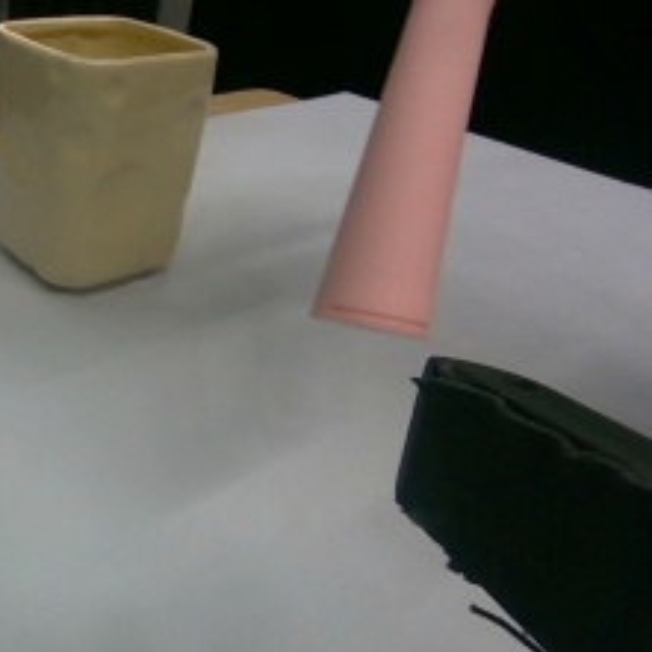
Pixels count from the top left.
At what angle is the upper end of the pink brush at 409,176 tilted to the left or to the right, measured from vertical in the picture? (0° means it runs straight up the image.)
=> to the right by 15°
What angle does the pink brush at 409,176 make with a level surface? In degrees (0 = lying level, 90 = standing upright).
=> 34°
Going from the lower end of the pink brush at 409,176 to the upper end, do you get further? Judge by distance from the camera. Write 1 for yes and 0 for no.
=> 1
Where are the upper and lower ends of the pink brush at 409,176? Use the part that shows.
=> 458,0 and 367,327
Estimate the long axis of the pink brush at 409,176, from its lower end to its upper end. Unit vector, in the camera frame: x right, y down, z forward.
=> x=0.23, y=-0.88, z=0.42
